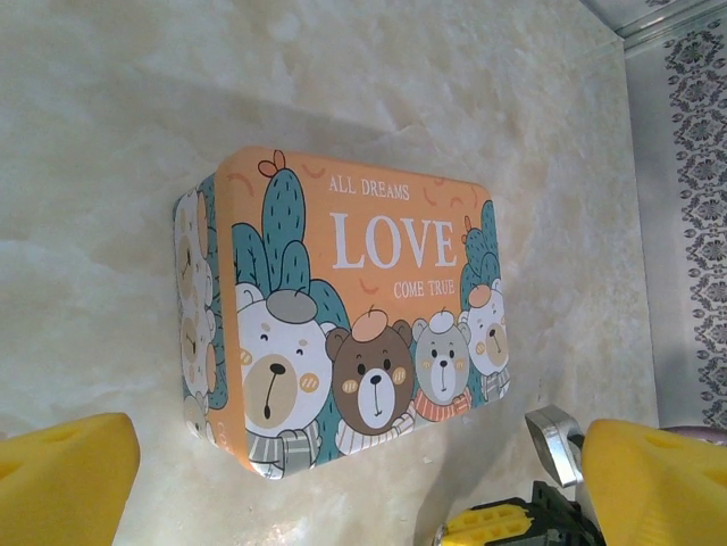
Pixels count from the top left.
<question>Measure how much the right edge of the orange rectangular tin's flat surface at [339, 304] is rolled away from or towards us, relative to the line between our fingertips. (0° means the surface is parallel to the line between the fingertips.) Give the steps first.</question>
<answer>Normal (right, down, forward): [0.65, -0.10, -0.75]
Line between the fingertips: [1.00, 0.01, 0.01]
Result: 40° away from us</answer>
